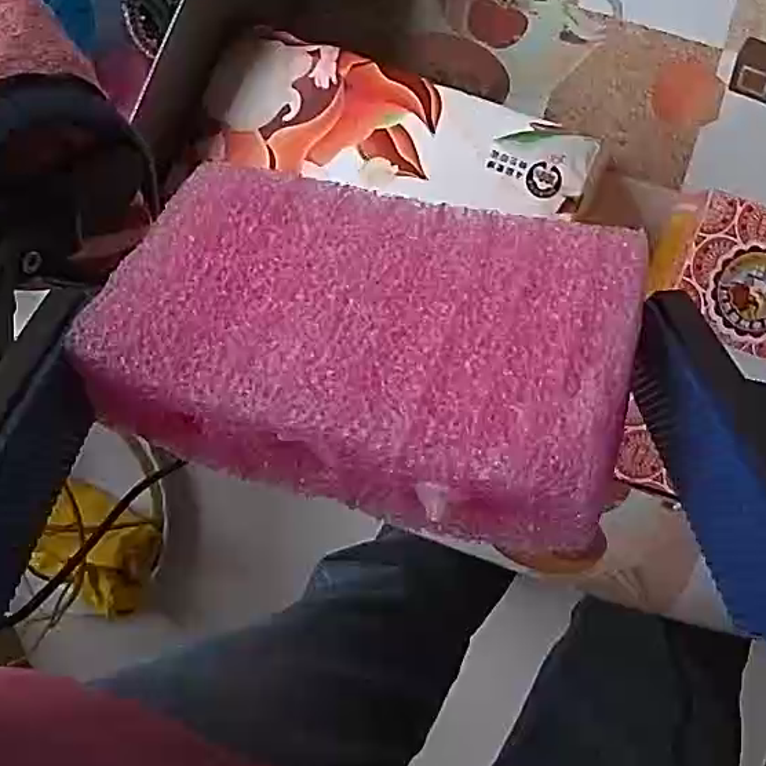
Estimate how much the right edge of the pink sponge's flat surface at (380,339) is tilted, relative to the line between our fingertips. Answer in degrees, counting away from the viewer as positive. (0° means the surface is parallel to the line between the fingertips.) -5
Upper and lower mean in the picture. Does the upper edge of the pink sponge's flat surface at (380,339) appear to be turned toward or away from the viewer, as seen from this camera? Away.
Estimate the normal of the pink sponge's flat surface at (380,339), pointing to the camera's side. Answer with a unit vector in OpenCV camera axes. [-0.07, -0.59, -0.80]
